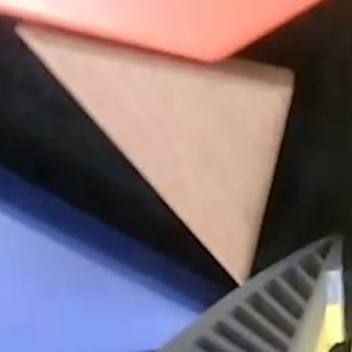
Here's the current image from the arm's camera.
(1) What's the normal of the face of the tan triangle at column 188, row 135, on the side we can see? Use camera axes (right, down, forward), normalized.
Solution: (-0.18, 0.47, -0.87)
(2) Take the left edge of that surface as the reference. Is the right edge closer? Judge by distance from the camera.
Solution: Yep
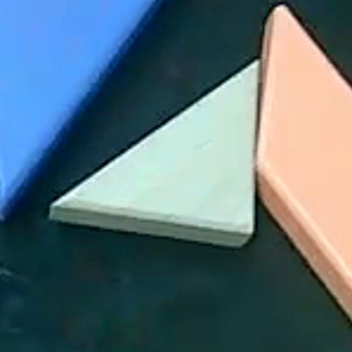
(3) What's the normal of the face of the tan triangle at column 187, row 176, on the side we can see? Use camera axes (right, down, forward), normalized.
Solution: (0.19, -0.40, -0.90)
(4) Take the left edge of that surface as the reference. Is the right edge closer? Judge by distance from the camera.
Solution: Nope
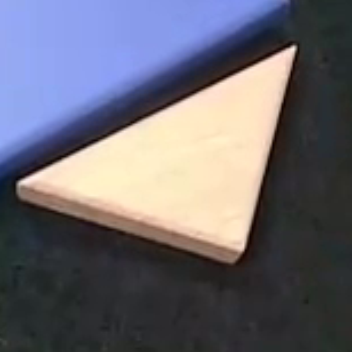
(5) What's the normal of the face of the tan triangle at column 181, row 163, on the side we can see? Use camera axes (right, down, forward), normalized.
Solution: (0.13, -0.36, -0.92)
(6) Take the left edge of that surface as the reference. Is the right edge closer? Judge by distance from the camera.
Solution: Nope
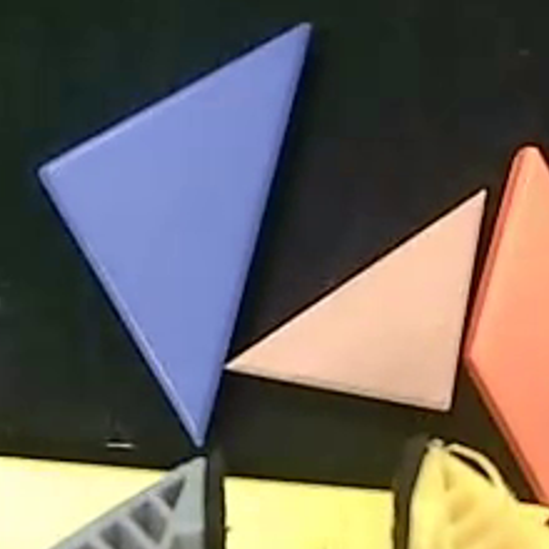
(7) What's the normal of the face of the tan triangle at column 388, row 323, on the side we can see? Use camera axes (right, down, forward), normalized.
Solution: (0.10, -0.07, -0.99)
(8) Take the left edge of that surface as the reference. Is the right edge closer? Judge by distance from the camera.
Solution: Nope
